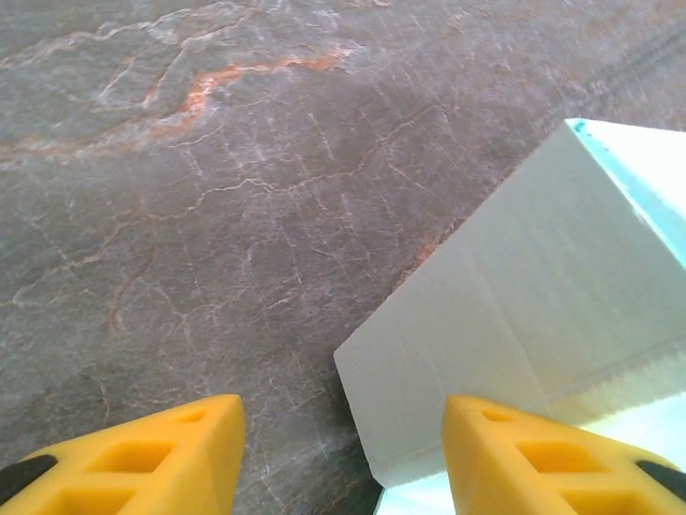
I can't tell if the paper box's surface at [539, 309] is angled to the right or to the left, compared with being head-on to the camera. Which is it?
left
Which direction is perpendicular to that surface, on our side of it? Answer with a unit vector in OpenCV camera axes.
[-0.84, 0.03, -0.54]
